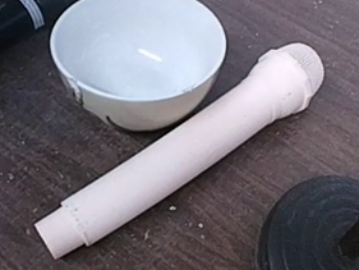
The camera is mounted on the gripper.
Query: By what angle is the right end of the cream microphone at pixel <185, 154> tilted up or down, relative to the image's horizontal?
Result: 34 deg up
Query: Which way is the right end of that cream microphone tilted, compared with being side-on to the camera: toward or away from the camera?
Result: away
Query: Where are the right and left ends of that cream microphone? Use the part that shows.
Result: <319, 57> and <44, 242>
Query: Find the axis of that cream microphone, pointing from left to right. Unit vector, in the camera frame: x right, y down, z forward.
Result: [0.78, -0.50, 0.37]
